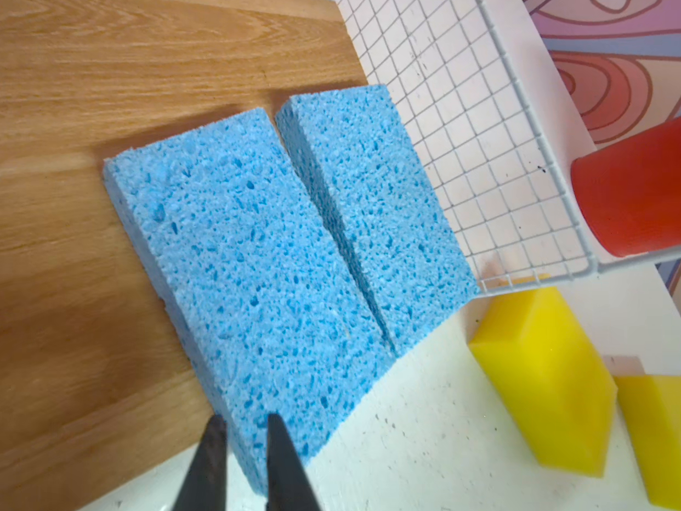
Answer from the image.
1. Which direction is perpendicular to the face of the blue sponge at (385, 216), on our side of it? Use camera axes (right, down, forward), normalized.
[0.68, -0.25, -0.69]
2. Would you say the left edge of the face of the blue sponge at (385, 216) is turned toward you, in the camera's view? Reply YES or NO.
YES
